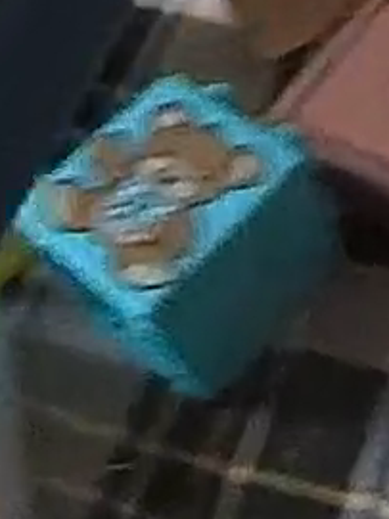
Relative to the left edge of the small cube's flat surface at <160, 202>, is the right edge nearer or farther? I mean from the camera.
nearer
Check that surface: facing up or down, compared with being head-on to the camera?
up
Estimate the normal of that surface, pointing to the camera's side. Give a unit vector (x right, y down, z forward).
x=-0.29, y=-0.51, z=-0.81
